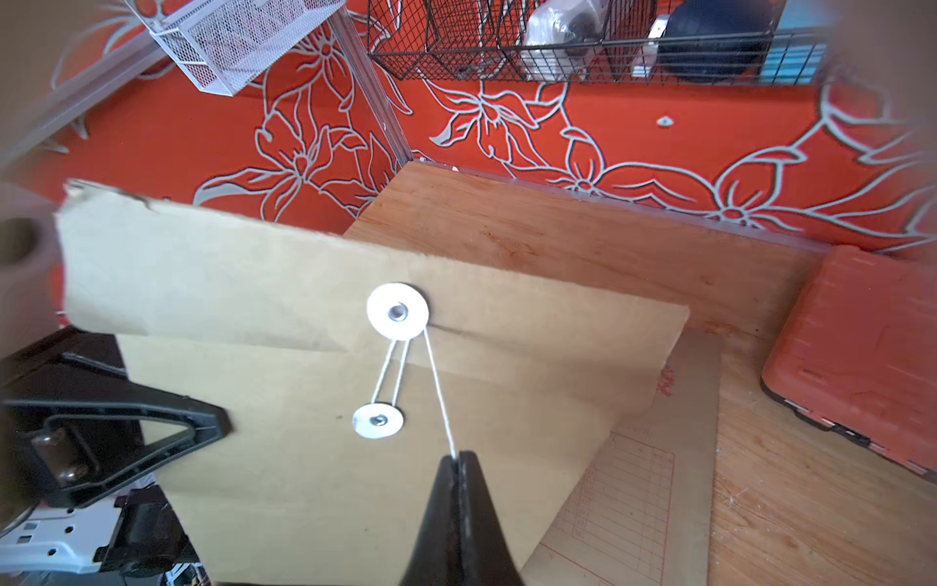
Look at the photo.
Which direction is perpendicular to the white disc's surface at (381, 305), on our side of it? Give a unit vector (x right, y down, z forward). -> x=-0.02, y=0.36, z=-0.93
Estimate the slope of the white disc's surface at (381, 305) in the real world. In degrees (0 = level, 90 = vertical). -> 58 degrees
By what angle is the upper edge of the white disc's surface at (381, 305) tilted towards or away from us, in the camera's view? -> 24 degrees towards
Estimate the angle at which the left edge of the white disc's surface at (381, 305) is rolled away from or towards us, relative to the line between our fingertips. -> 2 degrees away
